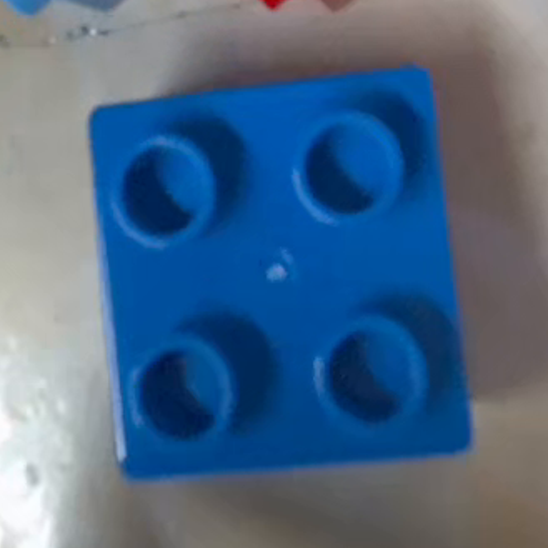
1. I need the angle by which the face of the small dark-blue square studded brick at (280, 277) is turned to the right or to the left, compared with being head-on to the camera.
left by 5 deg
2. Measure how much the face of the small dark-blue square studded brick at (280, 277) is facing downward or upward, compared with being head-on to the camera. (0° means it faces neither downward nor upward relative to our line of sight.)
down by 6 deg
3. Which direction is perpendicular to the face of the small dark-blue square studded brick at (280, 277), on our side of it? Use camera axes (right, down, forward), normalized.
[-0.08, 0.10, -0.99]
